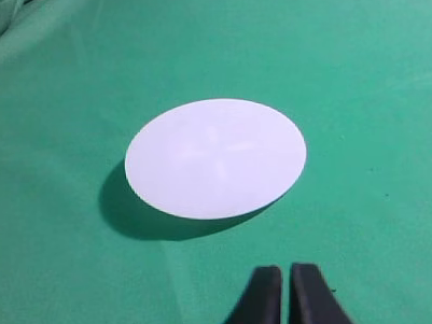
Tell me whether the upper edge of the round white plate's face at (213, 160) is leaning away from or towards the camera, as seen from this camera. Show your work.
Normal (right, down, forward): (-0.14, -0.74, -0.66)
Result: away from the camera
